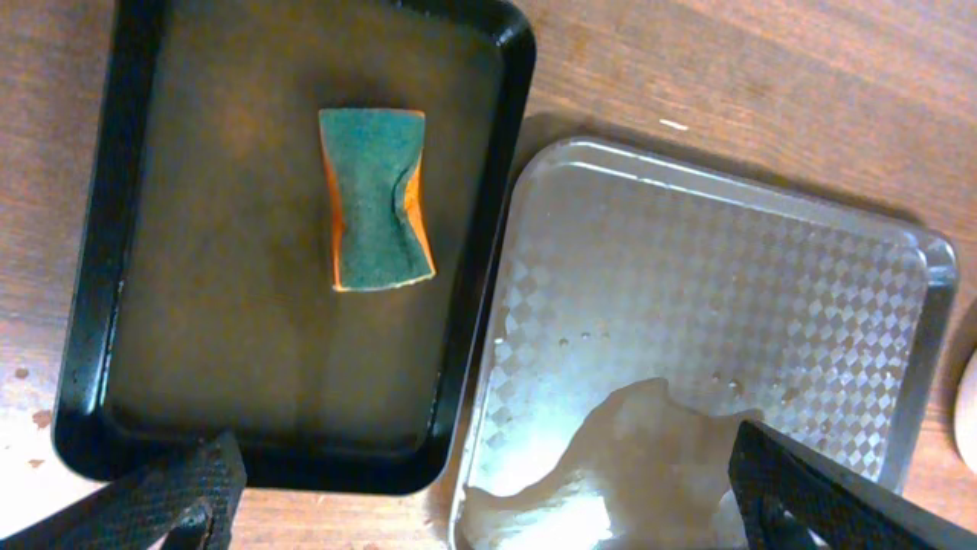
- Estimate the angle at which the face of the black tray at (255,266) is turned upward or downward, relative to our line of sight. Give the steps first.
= Normal (right, down, forward): [0.29, 0.13, -0.95]
Result: Down by 7 degrees.
